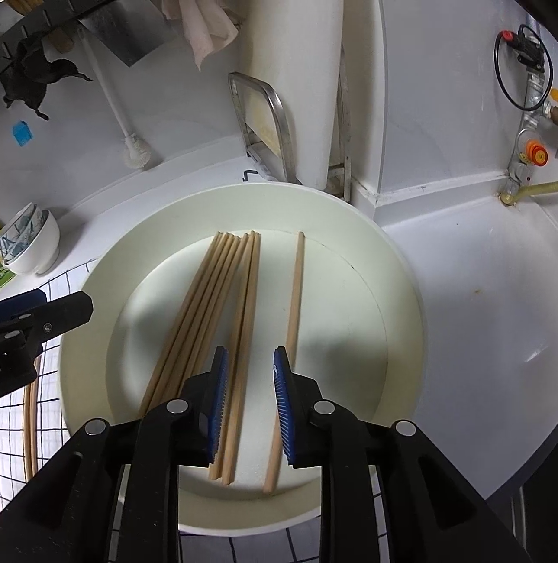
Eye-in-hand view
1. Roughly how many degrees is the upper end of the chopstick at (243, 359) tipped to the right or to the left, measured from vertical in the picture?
7° right
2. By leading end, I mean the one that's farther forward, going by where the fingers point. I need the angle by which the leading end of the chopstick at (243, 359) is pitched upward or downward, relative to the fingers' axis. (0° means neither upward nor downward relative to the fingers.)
44° up
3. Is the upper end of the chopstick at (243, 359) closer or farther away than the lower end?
farther away
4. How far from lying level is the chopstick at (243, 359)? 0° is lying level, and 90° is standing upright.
1°
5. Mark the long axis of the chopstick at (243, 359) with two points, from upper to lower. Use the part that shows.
(259, 232) and (226, 485)
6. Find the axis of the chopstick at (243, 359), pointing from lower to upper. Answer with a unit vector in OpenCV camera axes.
[0.05, -0.82, 0.56]
